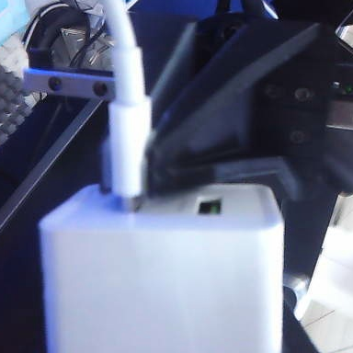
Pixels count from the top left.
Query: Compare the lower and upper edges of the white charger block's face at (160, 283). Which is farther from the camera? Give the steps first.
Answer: Normal (right, down, forward): x=-0.11, y=0.20, z=-0.97
Result: Lower.
